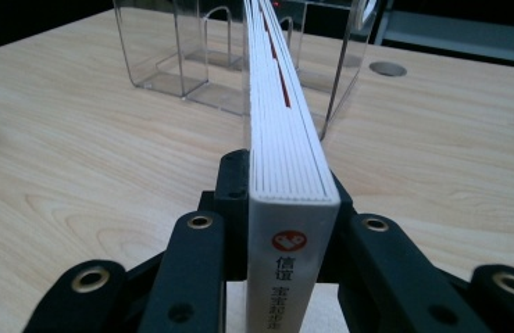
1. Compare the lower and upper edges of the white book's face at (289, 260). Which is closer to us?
The upper edge.
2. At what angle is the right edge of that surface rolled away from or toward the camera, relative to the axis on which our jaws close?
0°.
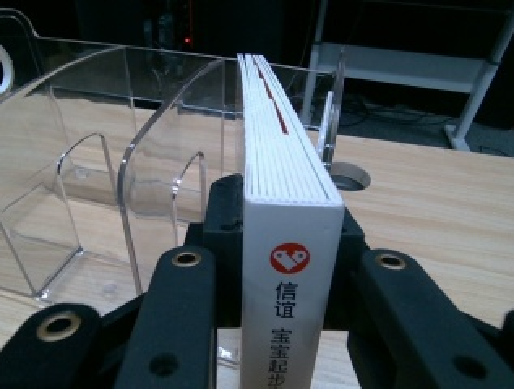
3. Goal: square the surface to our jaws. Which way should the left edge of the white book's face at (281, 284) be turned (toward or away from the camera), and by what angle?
Turn it 1° away from the camera.
